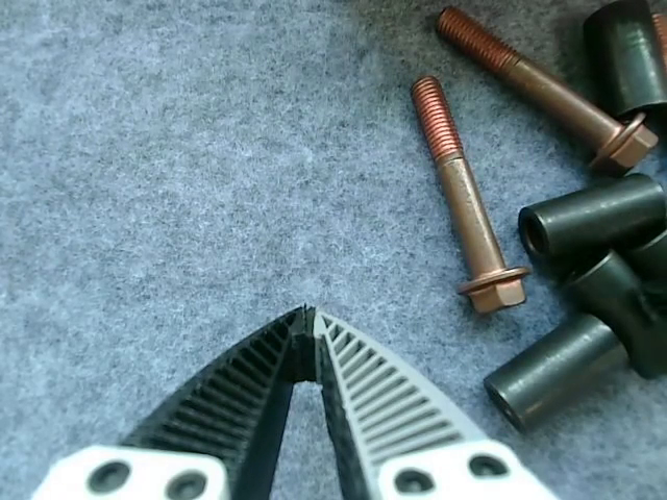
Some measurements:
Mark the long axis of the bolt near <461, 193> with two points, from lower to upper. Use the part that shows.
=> <501, 308> and <421, 78>
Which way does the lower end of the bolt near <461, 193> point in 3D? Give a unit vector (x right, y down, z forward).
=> (0.25, 0.94, -0.24)
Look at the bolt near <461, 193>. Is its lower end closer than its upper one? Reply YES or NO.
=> YES
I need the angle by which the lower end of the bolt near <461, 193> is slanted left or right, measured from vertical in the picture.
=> 19° right
